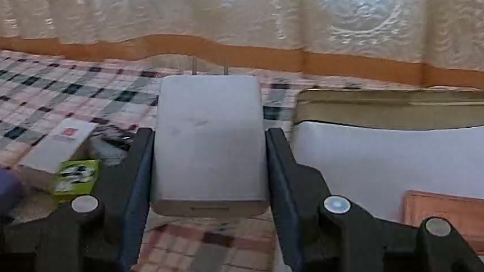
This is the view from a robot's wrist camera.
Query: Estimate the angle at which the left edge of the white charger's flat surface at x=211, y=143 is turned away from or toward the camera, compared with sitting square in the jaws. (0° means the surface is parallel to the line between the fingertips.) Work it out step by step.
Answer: Normal (right, down, forward): x=0.06, y=-0.48, z=-0.88
Line between the fingertips: x=0.99, y=-0.01, z=0.10
Result: 2° away from the camera
